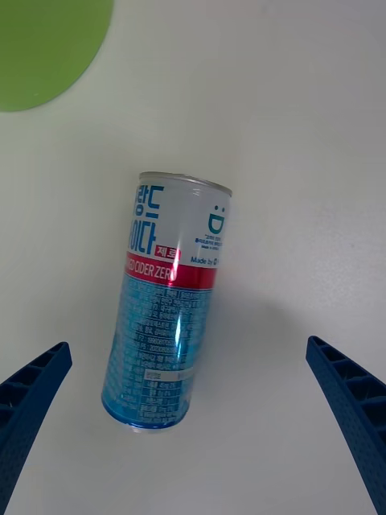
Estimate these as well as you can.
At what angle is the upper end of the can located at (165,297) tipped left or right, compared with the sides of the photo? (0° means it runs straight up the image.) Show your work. Ends: upper (187,175); lower (141,431)
Result: 10° right.
